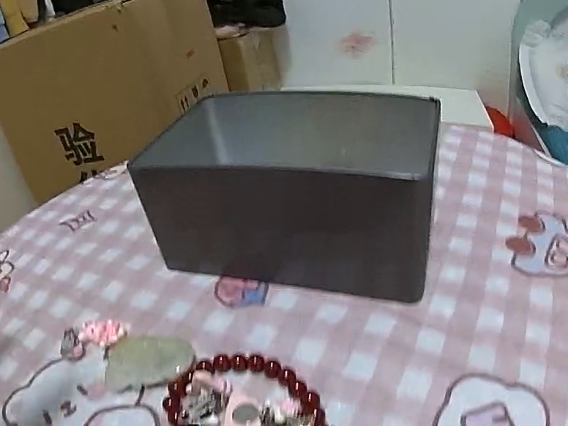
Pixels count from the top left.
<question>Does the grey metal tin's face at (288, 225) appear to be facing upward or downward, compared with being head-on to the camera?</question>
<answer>Downward</answer>
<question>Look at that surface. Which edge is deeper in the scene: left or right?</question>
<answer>The left edge</answer>
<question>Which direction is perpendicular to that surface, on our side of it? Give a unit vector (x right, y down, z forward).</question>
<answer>(-0.31, 0.56, -0.77)</answer>
